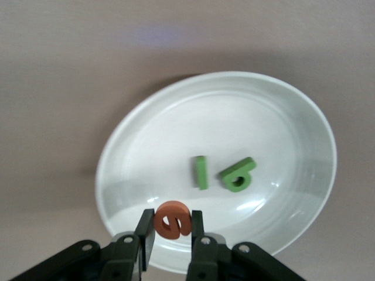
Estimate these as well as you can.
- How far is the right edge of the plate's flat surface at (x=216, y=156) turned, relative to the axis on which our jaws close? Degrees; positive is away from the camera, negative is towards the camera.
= 6
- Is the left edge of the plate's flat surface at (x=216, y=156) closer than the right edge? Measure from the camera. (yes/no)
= yes
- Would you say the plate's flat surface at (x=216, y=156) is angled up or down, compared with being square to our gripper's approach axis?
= down
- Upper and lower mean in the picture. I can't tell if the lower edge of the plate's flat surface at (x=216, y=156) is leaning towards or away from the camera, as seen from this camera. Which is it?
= away from the camera
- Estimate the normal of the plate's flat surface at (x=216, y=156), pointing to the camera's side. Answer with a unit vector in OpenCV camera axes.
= x=0.11, y=0.42, z=-0.90
